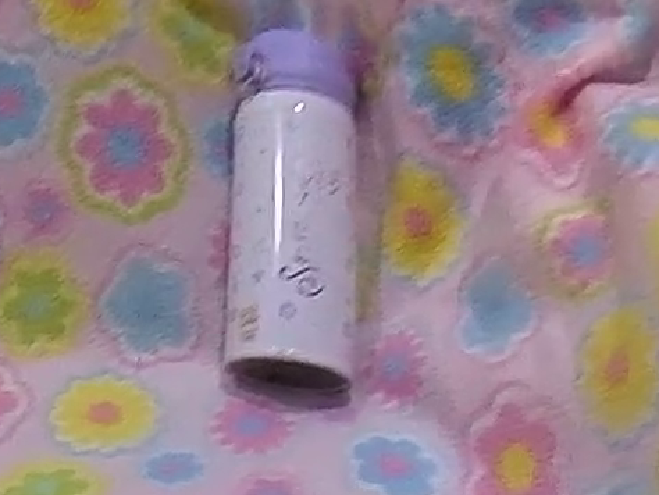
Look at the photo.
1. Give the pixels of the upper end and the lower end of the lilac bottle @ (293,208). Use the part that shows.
(293,26) and (284,392)
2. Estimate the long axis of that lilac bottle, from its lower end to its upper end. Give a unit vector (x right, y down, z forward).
(0.07, -0.92, 0.39)
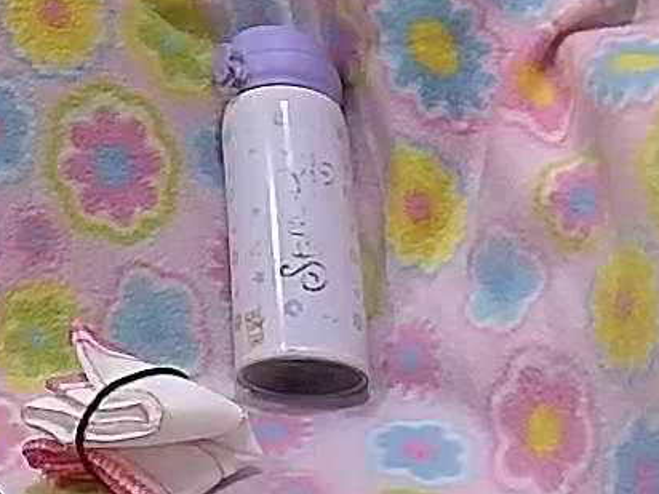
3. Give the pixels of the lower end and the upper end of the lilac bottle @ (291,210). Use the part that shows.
(300,397) and (274,26)
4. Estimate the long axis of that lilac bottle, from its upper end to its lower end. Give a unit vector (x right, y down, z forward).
(0.02, 0.90, -0.44)
